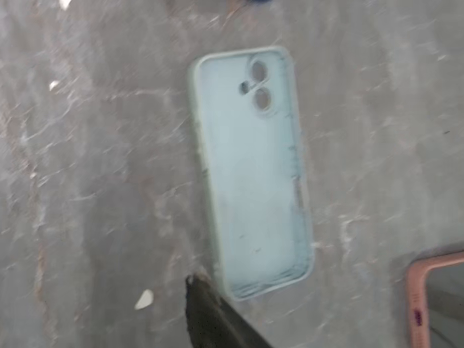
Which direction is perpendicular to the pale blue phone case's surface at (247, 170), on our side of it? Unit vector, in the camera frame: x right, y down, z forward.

[0.70, 0.10, -0.71]

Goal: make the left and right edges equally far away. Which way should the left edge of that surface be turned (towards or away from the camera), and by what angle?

turn it 46 degrees away from the camera

